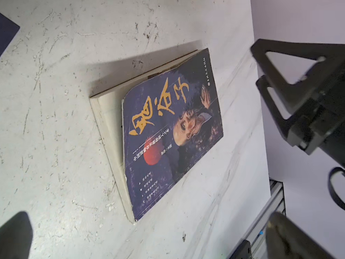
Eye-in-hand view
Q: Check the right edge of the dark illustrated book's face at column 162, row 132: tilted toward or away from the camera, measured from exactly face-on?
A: away
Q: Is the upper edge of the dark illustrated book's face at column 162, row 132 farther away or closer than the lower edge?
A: closer
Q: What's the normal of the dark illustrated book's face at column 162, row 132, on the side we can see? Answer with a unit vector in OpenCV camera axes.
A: x=0.81, y=0.15, z=-0.57
